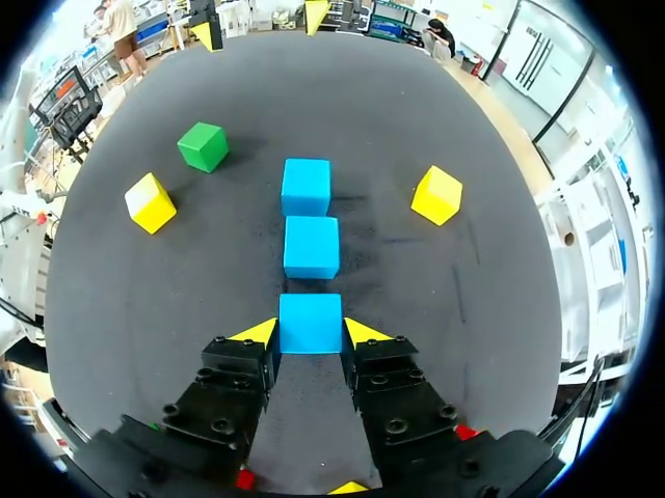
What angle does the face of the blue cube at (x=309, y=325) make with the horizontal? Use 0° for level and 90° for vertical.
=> 4°
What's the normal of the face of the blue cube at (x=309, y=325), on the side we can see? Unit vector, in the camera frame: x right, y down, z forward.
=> (0.11, -0.39, -0.91)
